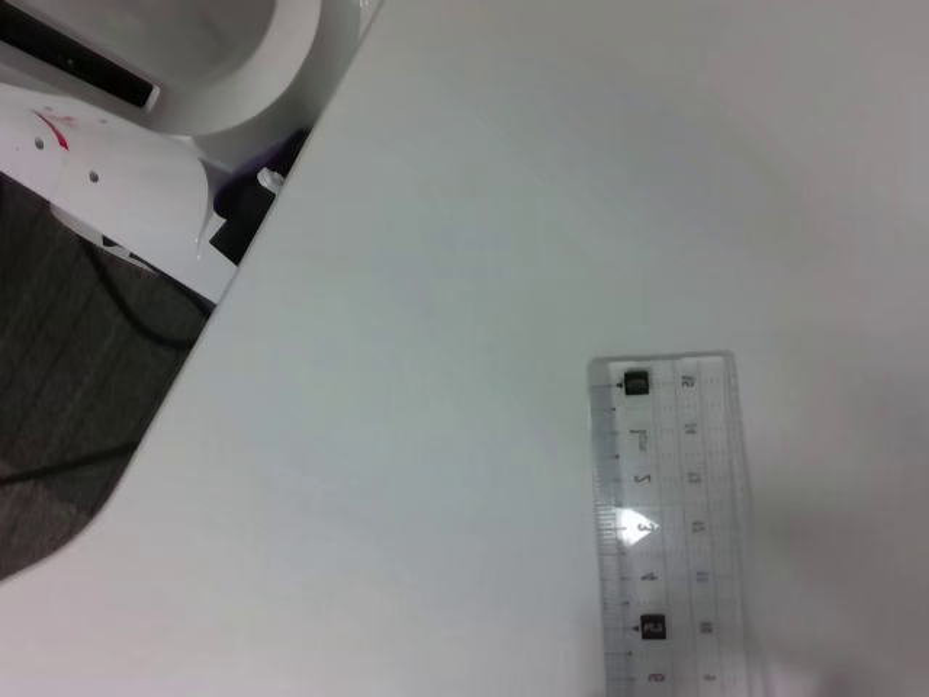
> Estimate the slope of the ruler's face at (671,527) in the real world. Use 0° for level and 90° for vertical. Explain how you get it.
Normal (right, down, forward): x=-0.15, y=0.00, z=-0.99
Up: x=-0.15, y=0.01, z=-0.99
Result: 0°
